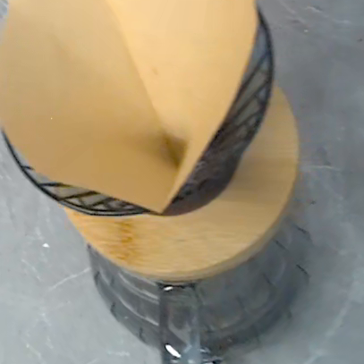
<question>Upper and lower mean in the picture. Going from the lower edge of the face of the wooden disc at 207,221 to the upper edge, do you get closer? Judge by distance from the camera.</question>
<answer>no</answer>
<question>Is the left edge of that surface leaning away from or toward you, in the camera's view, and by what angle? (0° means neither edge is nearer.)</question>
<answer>7 degrees away</answer>
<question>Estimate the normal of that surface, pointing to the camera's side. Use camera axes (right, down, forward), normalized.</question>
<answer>(-0.14, -0.37, -0.92)</answer>
